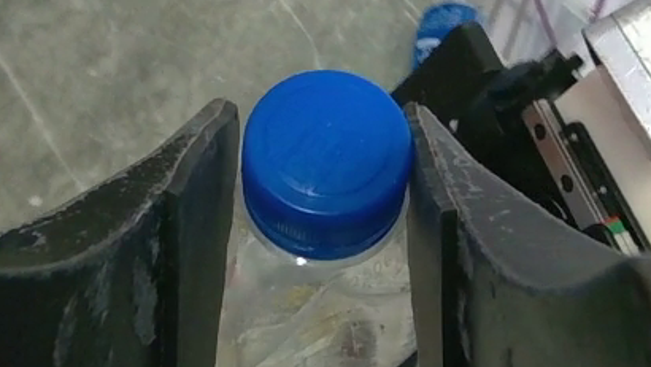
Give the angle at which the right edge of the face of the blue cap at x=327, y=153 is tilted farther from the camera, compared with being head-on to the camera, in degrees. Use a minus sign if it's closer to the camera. 0
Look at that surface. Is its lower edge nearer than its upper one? Yes
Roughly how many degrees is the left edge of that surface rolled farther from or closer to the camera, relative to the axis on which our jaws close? Closer by 1°
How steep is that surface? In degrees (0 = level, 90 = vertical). 29°
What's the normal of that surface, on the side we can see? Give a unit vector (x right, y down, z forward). x=-0.01, y=-0.48, z=-0.88
